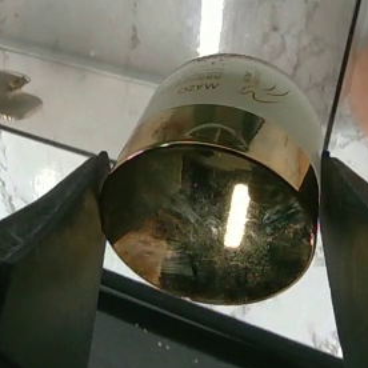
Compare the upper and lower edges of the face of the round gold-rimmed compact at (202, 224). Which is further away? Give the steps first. Normal (right, down, forward): [-0.26, 0.54, -0.80]
Result: the lower edge
